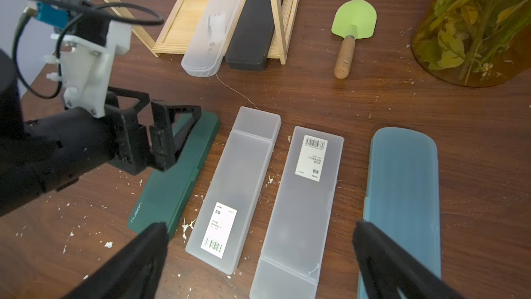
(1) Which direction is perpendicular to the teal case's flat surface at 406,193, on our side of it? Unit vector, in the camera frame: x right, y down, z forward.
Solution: [-0.19, -0.32, -0.93]
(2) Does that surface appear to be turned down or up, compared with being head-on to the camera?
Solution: Up
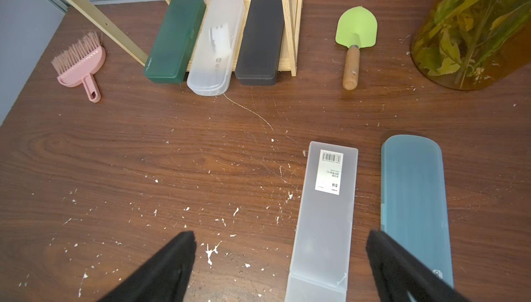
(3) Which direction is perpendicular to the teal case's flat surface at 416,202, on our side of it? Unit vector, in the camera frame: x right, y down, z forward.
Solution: [-0.22, -0.29, -0.93]
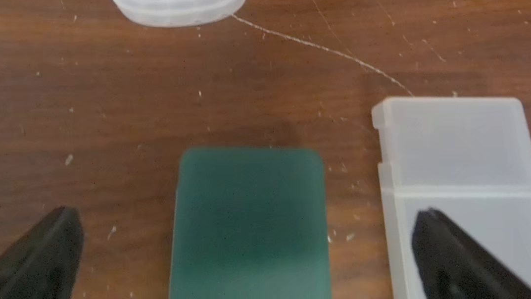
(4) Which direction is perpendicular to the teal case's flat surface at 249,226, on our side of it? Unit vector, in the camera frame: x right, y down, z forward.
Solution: [0.10, 0.00, -0.99]
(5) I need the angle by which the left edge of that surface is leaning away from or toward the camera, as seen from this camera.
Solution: 3° toward
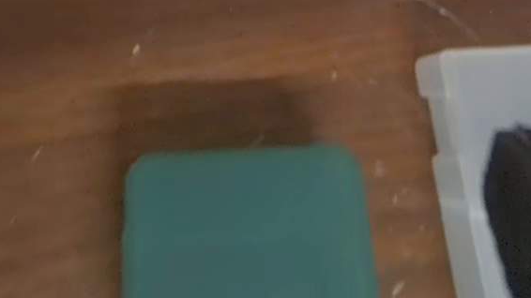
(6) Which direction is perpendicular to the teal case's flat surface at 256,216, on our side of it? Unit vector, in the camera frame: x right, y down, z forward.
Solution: [0.29, 0.10, -0.95]
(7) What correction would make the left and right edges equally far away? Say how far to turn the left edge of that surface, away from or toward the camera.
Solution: Turn it 16° away from the camera
